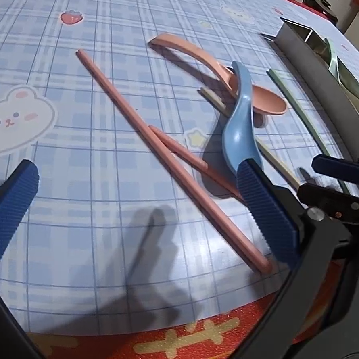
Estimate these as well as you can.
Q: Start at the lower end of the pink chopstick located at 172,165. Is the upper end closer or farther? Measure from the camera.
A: Farther.
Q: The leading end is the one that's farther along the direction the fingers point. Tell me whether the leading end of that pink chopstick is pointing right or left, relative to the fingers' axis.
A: Left.
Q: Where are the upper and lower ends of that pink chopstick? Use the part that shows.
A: 78,50 and 268,274
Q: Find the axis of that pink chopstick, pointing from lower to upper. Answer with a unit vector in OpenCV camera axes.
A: [-0.64, -0.77, 0.09]
